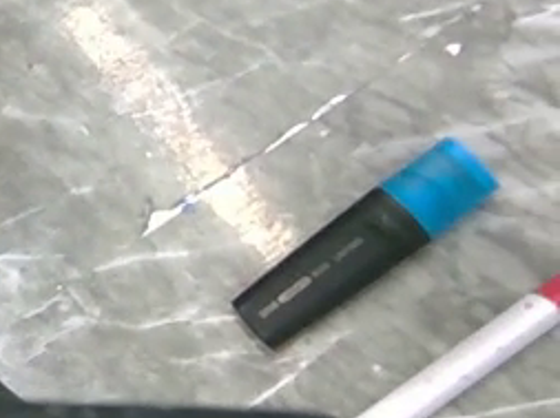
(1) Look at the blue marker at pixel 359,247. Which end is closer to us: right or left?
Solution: Left.
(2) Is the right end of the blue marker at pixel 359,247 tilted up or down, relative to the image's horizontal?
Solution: Up.
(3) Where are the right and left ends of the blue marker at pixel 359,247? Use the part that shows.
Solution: 476,157 and 251,329
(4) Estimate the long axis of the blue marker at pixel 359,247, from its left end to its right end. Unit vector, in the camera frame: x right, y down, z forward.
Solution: (0.75, -0.65, 0.15)
